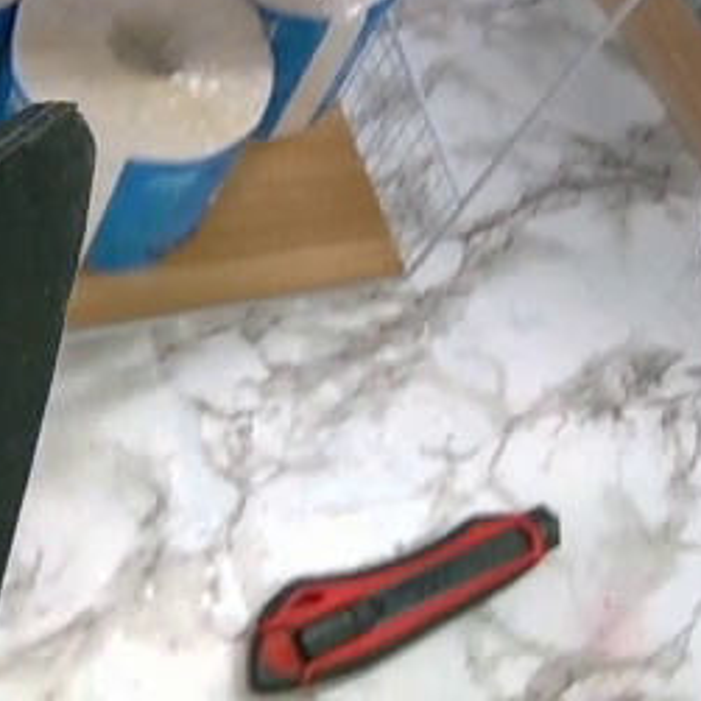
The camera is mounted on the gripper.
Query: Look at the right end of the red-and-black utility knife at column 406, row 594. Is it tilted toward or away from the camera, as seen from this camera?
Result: Away.
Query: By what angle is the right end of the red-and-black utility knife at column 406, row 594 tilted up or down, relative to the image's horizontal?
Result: Up by 23°.
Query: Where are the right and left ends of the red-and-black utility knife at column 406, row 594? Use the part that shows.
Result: column 559, row 527 and column 243, row 663
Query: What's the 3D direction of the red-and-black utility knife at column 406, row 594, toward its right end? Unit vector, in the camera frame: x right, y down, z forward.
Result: (0.84, -0.20, 0.50)
